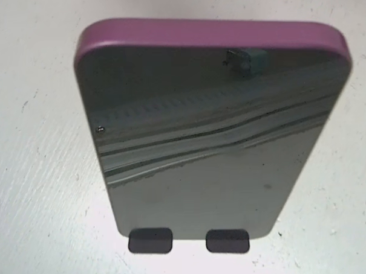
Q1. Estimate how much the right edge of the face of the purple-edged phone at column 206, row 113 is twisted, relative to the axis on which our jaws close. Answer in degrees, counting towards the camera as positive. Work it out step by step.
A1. Normal (right, down, forward): (0.02, 0.91, -0.42)
Line between the fingertips: (1.00, -0.01, 0.00)
Result: -1

